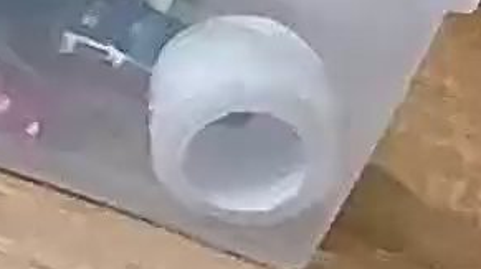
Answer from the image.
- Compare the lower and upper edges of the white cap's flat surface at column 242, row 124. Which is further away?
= lower
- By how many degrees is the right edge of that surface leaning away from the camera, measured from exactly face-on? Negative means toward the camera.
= -5
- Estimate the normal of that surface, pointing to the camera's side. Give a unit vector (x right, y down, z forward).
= [-0.08, 0.62, -0.78]
